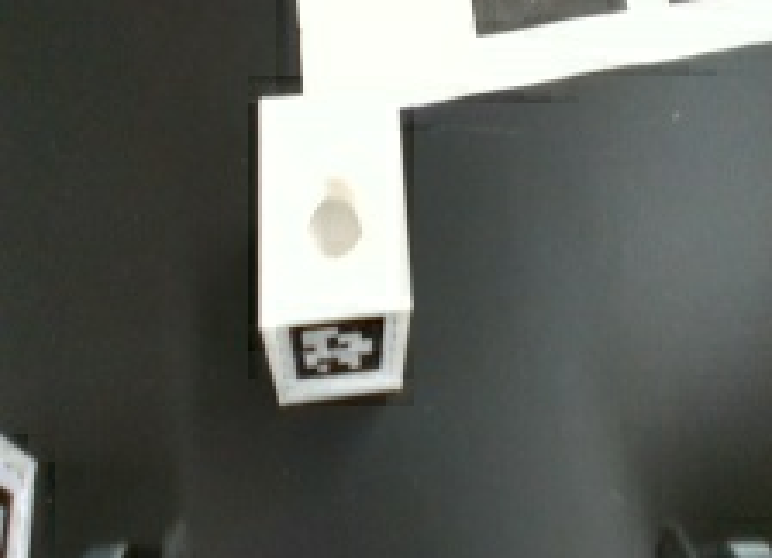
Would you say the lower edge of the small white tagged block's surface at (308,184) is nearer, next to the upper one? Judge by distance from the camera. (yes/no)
Yes.
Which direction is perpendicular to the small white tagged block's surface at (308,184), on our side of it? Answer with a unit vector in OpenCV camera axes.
x=0.02, y=-0.43, z=-0.90
